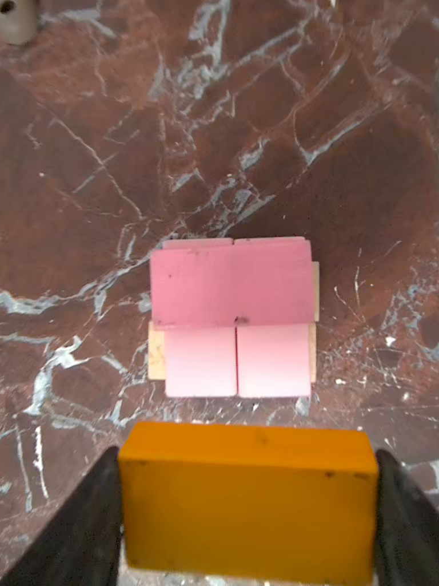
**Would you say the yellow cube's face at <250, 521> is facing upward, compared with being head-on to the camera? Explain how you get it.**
Normal (right, down, forward): [-0.14, 0.19, -0.97]
Result: no

